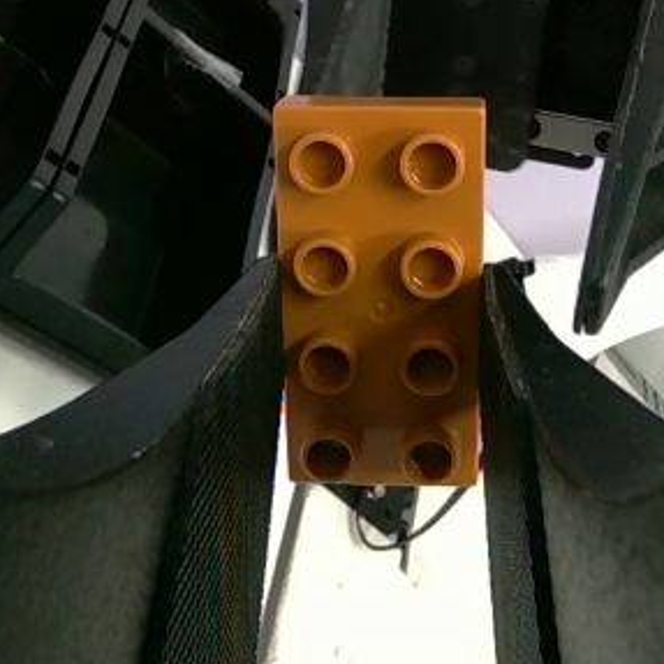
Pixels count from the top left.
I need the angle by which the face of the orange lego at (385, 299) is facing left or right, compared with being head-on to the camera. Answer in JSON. {"direction": "left", "degrees": 4}
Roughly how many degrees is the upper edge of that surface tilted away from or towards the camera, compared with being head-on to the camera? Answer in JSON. {"direction": "towards", "degrees": 19}
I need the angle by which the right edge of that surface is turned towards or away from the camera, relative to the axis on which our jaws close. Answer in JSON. {"direction": "towards", "degrees": 1}
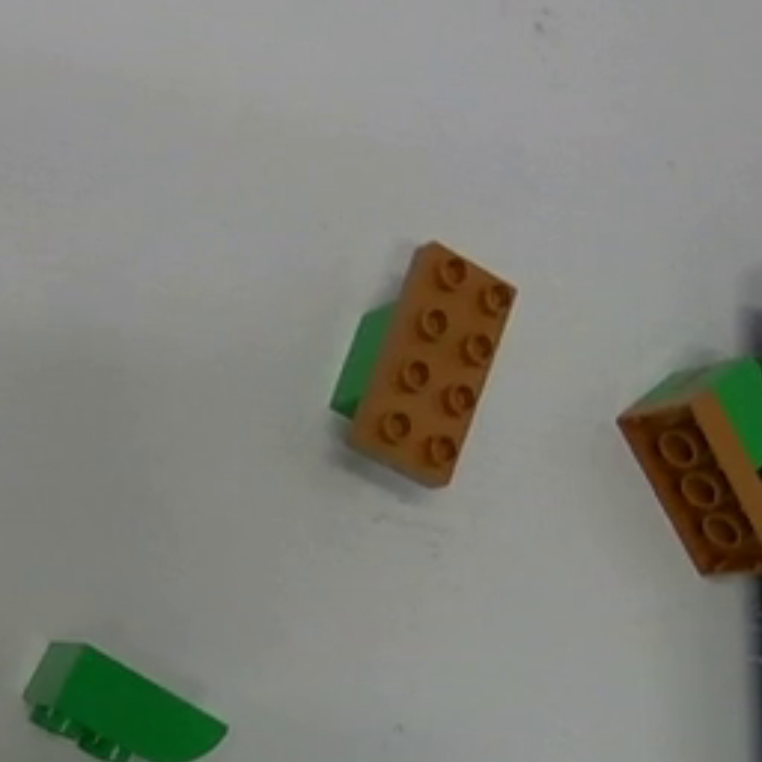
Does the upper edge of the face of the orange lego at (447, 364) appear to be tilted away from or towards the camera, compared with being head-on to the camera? Away.
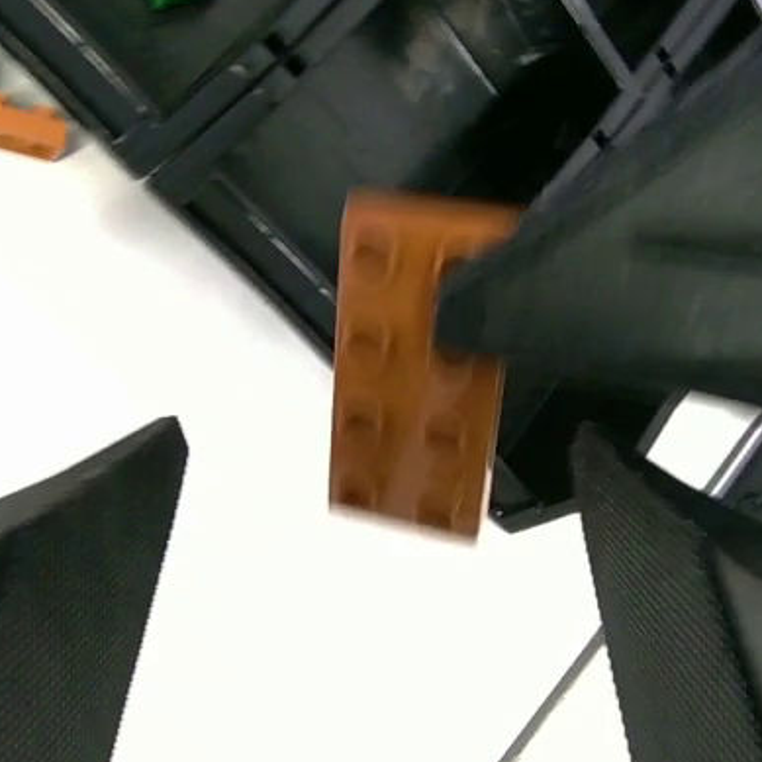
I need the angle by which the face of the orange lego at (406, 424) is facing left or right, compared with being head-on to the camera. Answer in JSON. {"direction": "left", "degrees": 16}
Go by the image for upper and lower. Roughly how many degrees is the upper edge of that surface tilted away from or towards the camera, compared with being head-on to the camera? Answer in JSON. {"direction": "towards", "degrees": 19}
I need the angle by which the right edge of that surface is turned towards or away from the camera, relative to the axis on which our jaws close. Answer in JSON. {"direction": "towards", "degrees": 14}
